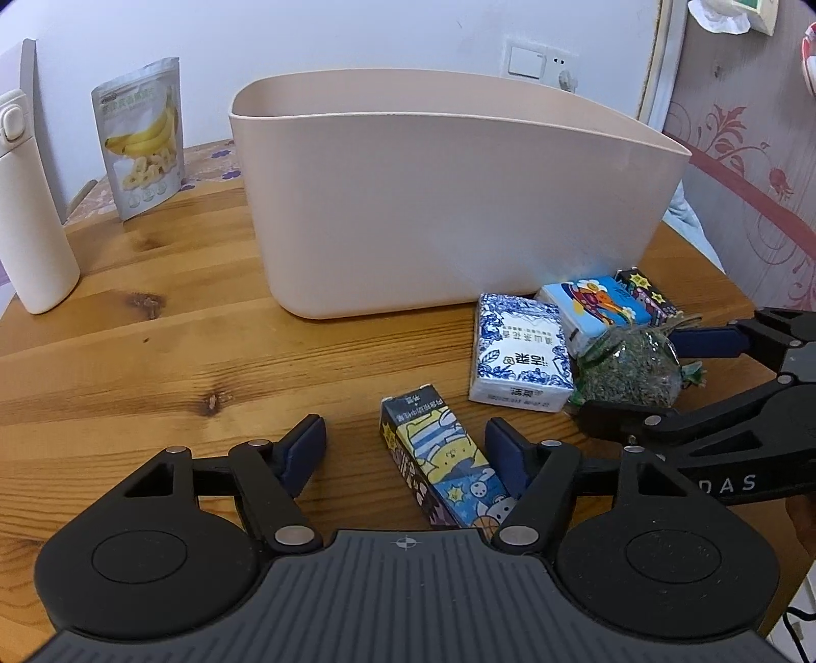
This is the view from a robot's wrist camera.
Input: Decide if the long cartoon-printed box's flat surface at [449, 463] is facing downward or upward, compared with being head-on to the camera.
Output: Up.
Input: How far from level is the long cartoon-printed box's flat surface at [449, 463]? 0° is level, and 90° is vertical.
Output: 3°.
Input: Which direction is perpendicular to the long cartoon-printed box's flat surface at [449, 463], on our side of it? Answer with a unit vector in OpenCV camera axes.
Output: (0.03, -0.73, -0.68)
